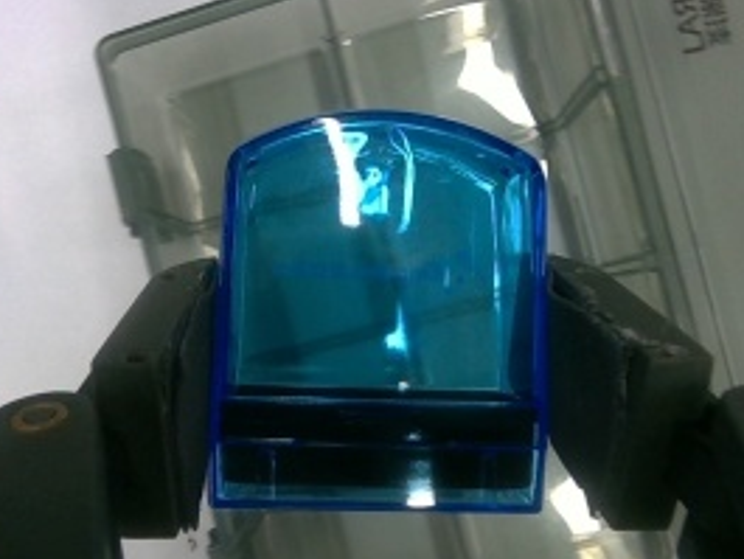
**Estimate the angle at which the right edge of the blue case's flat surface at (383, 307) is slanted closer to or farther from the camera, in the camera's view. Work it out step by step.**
Normal (right, down, forward): x=0.02, y=-0.12, z=-0.99
Result: 2 degrees farther

